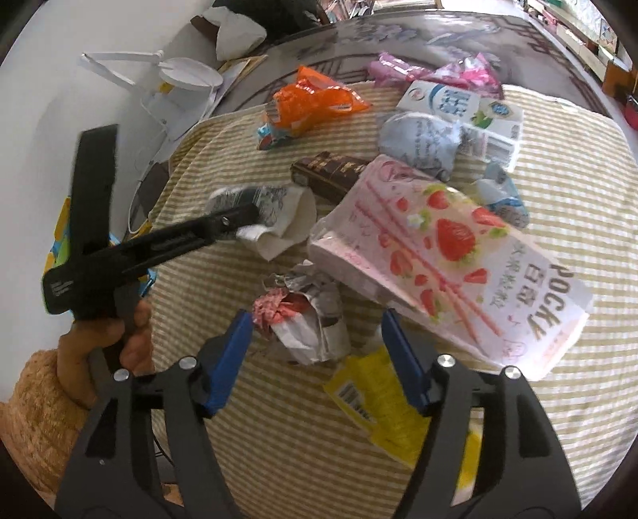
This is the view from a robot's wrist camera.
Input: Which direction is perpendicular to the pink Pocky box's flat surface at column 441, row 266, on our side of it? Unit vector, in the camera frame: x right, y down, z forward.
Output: (-0.53, -0.10, -0.84)
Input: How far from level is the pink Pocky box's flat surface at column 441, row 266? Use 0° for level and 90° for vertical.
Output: 15 degrees
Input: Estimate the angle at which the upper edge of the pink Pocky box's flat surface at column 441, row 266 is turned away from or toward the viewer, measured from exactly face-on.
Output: 4 degrees away
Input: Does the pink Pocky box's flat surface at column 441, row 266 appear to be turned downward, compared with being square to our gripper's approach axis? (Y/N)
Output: N
